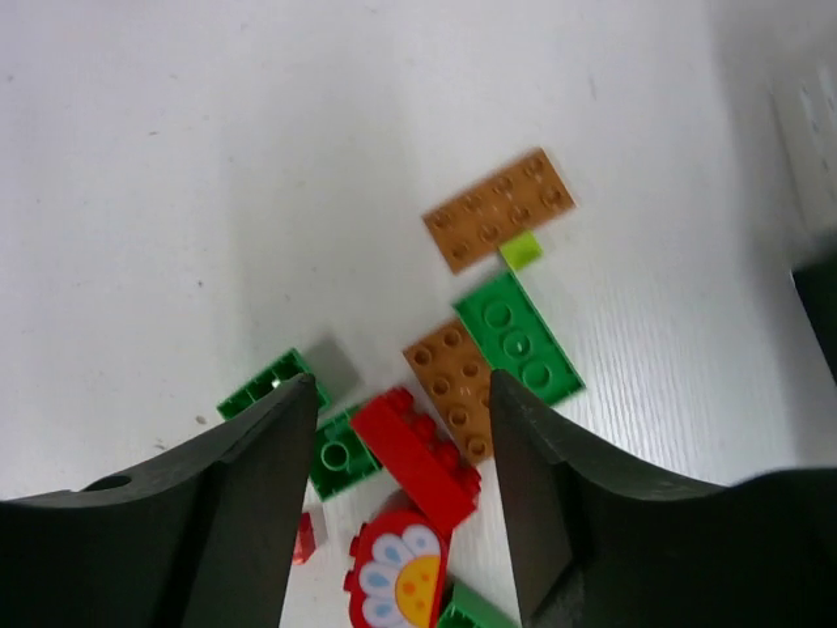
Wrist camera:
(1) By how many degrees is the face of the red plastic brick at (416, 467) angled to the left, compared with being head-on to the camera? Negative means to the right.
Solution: 8
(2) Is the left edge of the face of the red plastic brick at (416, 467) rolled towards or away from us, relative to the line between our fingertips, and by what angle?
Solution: 7 degrees away
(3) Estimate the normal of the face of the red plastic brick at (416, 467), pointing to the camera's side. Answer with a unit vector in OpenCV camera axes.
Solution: x=-0.14, y=-0.04, z=-0.99
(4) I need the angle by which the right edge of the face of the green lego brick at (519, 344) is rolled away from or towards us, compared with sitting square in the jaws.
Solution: 6 degrees towards
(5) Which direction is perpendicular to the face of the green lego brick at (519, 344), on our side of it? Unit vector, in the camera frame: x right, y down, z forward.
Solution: x=-0.12, y=-0.04, z=-0.99
